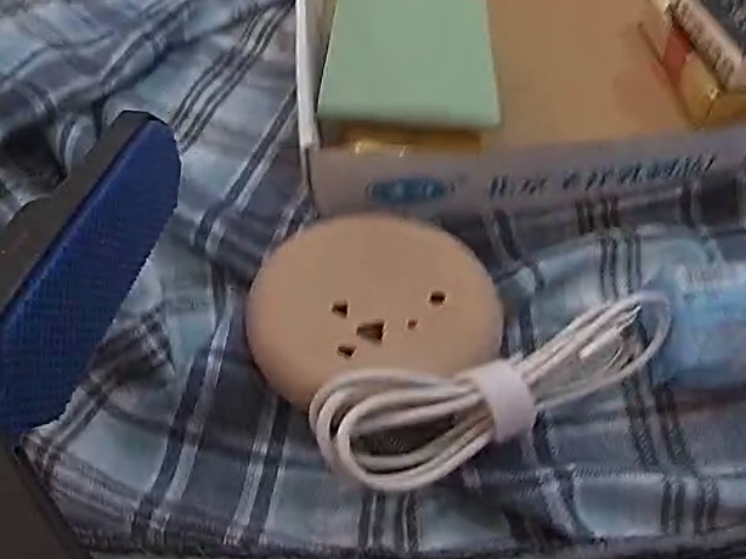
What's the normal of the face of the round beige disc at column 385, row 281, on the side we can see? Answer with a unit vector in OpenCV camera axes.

x=0.04, y=-0.60, z=-0.80

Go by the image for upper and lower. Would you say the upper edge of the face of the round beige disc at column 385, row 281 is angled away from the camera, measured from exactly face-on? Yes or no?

yes

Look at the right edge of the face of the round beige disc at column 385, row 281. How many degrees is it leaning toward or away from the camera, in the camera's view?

away from the camera by 3 deg

